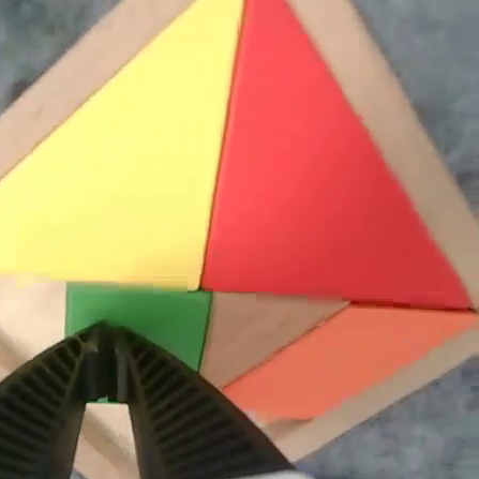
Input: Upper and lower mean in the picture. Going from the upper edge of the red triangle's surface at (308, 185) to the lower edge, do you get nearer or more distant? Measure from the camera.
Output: more distant
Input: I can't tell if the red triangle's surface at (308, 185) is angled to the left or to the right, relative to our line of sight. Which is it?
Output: right
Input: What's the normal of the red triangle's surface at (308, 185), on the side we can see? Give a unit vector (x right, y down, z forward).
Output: (0.23, 0.34, -0.91)
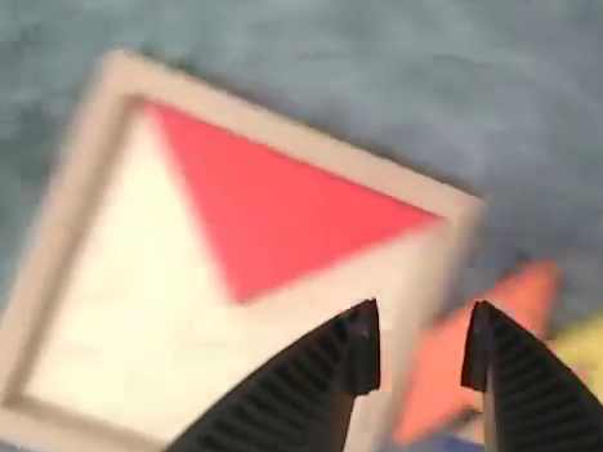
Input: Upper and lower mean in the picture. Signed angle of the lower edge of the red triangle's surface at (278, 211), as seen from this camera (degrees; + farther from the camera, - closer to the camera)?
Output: 1
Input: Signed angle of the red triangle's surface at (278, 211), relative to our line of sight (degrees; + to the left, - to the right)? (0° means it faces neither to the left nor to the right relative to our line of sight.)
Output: 8
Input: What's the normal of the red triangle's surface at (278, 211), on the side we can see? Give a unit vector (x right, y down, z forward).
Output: (-0.10, 0.04, -0.99)
